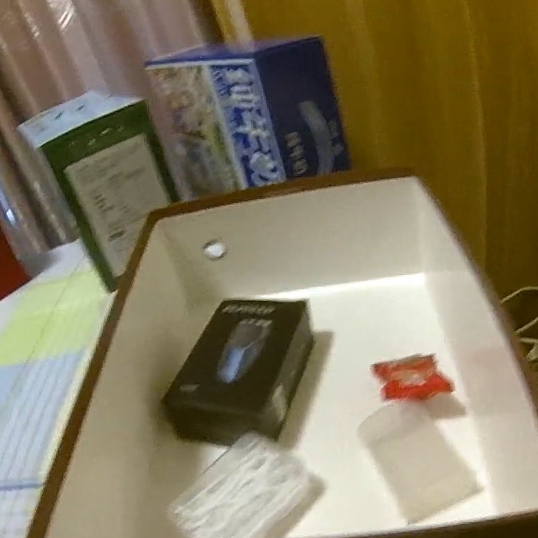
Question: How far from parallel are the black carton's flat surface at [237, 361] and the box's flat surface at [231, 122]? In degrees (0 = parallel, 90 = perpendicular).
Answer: 90°

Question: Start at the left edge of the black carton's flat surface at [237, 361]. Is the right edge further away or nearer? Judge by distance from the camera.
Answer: nearer

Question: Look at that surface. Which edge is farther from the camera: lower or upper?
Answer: the upper edge

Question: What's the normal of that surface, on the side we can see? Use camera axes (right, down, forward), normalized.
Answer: (-0.18, -0.83, -0.53)

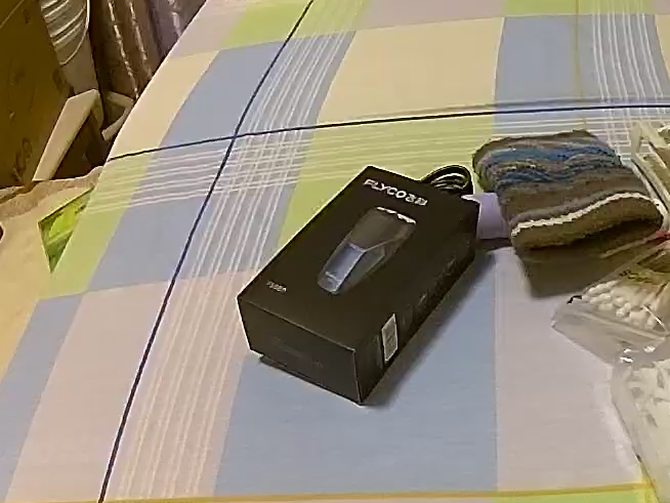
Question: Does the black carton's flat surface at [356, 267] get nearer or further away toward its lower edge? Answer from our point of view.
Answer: nearer

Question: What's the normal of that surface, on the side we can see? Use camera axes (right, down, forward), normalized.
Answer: (-0.10, -0.71, -0.69)

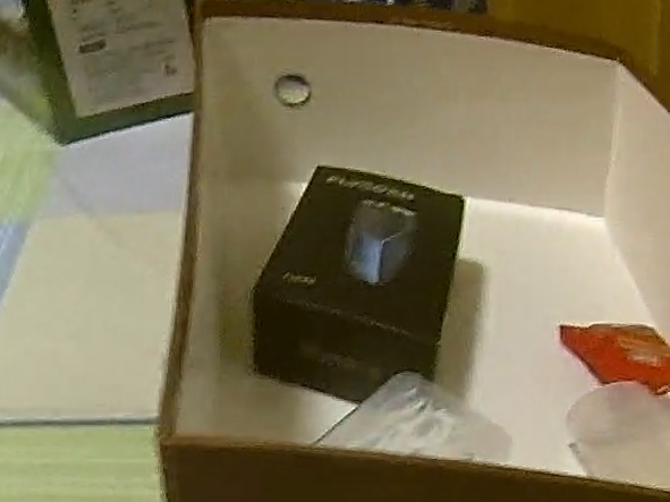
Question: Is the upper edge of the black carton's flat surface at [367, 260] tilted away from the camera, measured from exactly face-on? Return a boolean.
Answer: true

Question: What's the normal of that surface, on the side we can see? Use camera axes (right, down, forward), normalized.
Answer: (0.07, -0.84, -0.54)

